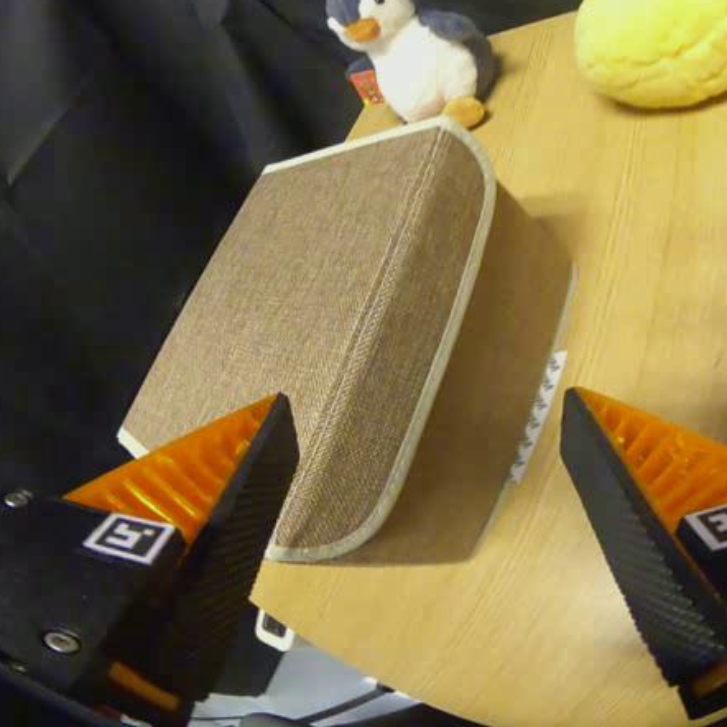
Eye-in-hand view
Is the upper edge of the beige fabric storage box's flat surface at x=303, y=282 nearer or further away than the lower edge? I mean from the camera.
Further away.
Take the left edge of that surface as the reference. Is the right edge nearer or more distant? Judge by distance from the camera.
Nearer.
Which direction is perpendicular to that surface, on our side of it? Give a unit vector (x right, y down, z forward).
[-0.66, -0.32, -0.68]
